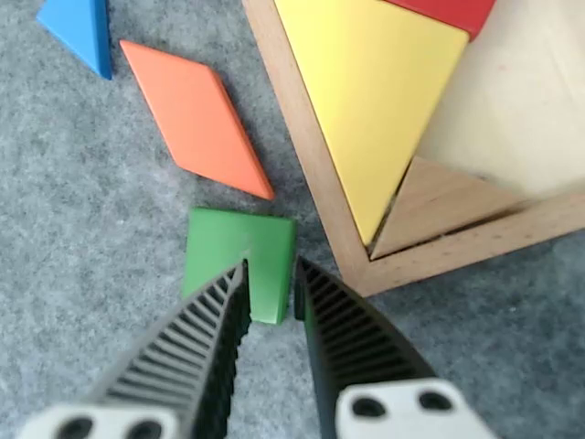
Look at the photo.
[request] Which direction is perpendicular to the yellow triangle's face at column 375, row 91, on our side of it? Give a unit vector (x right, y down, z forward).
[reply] (-0.16, 0.04, -0.99)
